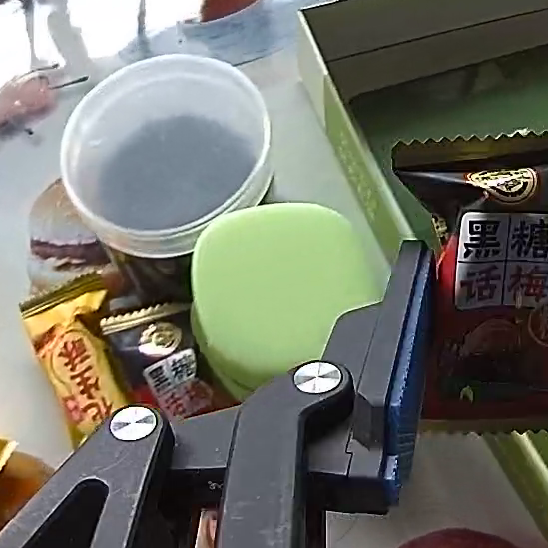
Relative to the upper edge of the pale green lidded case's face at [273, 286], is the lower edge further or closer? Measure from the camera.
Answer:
Closer.
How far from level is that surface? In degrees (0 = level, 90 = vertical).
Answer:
5°.
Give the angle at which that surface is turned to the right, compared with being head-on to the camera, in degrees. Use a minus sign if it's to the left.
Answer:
-1
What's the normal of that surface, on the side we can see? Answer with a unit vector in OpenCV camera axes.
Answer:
(-0.01, -0.42, -0.91)
